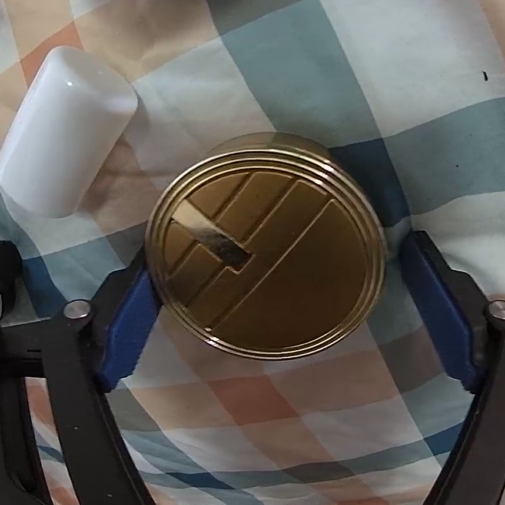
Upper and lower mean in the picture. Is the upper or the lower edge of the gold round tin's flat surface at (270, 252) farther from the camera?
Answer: Lower
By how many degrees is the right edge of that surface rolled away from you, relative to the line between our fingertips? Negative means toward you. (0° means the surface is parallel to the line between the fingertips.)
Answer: -4
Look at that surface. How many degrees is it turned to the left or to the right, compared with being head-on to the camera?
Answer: Left by 7 degrees
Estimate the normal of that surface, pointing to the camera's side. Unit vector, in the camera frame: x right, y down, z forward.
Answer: (-0.16, 0.40, -0.90)
